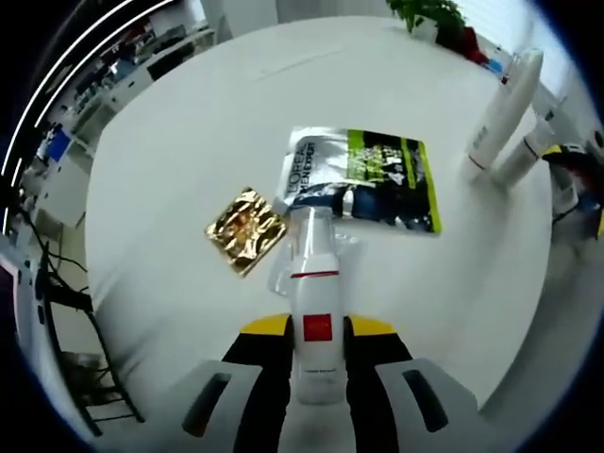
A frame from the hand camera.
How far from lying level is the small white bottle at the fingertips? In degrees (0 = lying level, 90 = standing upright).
4 deg

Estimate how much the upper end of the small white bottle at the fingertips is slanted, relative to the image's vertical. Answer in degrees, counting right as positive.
-2

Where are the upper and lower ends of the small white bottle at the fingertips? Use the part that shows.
(x=313, y=207) and (x=320, y=404)

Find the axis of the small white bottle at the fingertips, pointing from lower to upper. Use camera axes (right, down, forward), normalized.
(-0.03, -0.95, 0.32)

